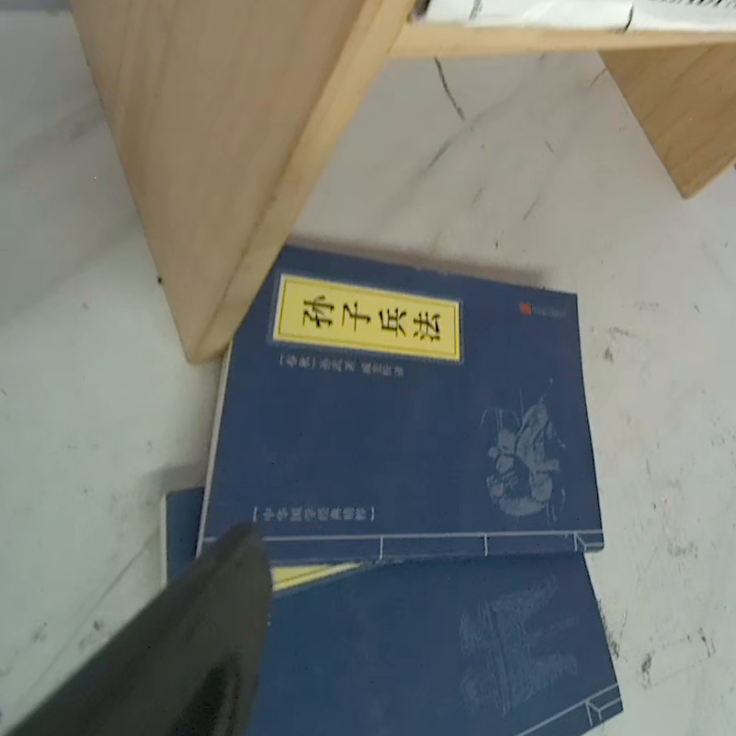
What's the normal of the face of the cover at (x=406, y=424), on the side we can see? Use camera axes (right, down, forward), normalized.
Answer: x=0.31, y=-0.34, z=-0.89
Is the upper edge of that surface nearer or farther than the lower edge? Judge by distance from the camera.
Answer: Farther
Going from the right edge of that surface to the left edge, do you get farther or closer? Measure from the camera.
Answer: Closer
